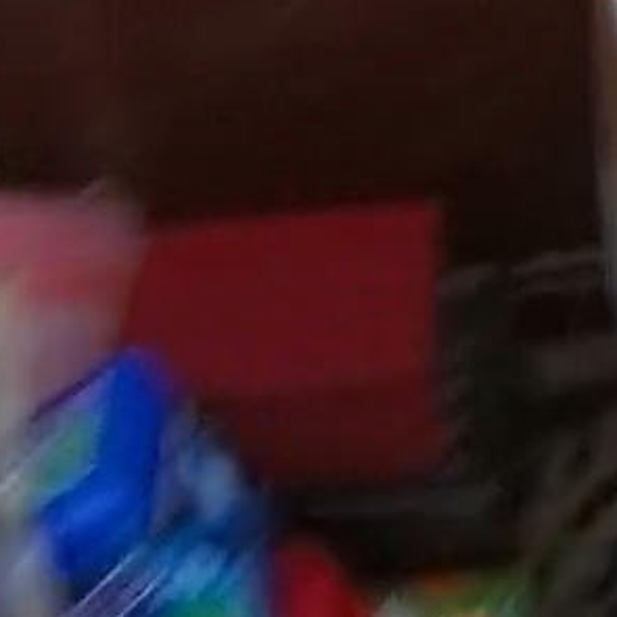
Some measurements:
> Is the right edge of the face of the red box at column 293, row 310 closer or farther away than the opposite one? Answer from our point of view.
Closer
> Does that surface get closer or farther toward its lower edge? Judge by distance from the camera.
Closer
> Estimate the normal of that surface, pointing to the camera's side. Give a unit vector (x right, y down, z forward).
[-0.18, -0.78, -0.60]
